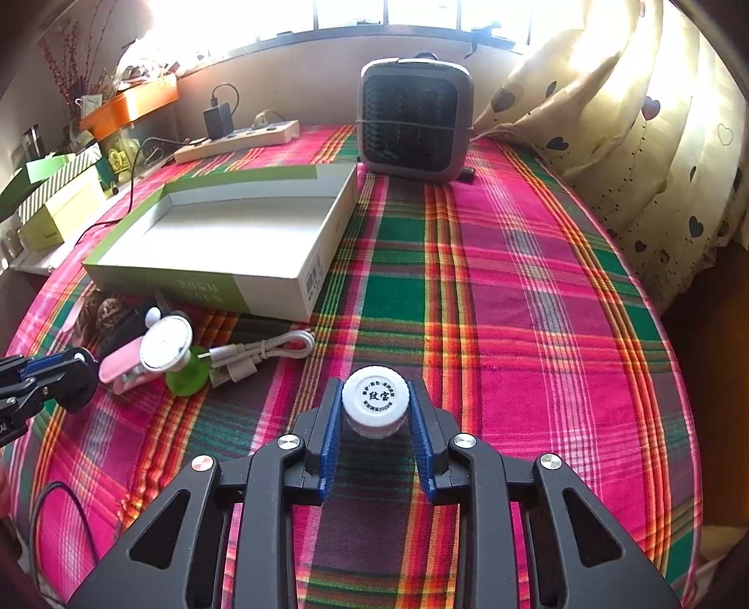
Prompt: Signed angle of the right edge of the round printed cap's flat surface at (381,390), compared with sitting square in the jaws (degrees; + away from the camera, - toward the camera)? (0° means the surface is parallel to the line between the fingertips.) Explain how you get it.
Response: Normal (right, down, forward): x=-0.08, y=-0.65, z=-0.76
Line between the fingertips: x=1.00, y=0.00, z=0.01
Result: -5

